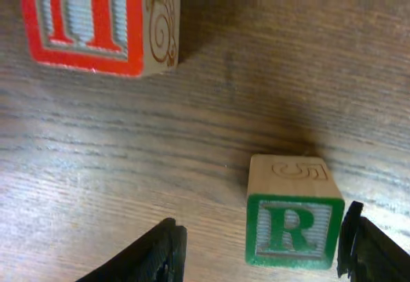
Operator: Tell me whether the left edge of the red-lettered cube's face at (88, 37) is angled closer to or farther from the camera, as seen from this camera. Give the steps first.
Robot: Normal (right, down, forward): x=-0.19, y=0.33, z=-0.92
Result: Farther
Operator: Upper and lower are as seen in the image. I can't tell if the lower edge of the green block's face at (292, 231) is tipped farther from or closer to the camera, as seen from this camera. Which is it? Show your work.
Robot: Normal (right, down, forward): x=-0.22, y=0.36, z=-0.91
Result: Farther
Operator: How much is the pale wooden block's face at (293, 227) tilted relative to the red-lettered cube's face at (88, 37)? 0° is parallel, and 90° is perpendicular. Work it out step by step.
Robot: Normal (right, down, forward): x=-0.22, y=0.36, z=-0.91
Other normal: x=-0.19, y=0.33, z=-0.92
Result: 2 degrees
